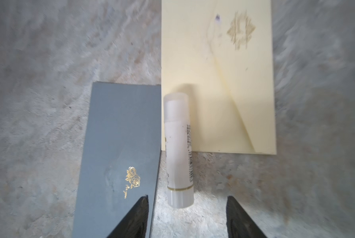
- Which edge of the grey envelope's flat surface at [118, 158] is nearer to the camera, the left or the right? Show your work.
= Normal (right, down, forward): [-0.33, -0.13, -0.93]
Result: Right.
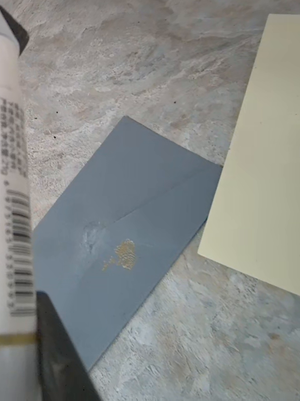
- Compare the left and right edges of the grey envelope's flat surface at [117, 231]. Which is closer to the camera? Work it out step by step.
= Normal (right, down, forward): [-0.17, -0.35, -0.92]
Result: Right.
